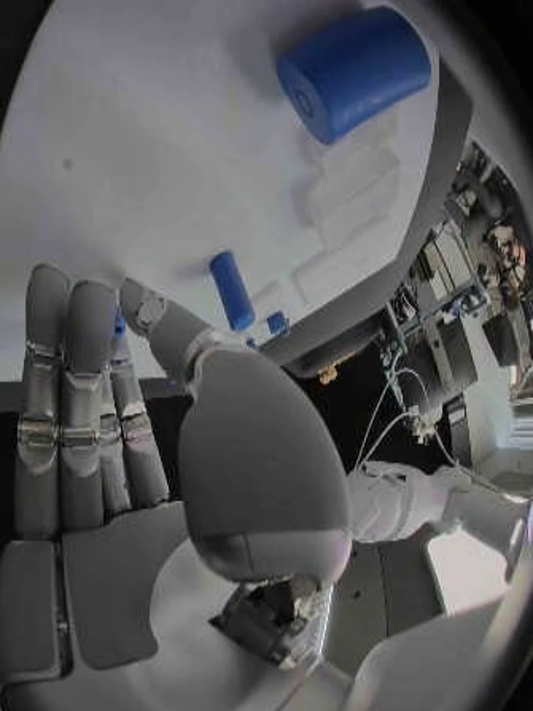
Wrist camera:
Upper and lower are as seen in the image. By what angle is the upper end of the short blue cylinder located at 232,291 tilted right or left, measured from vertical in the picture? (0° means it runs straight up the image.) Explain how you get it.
Ends: upper 218,254; lower 245,328
Result: left by 20 degrees
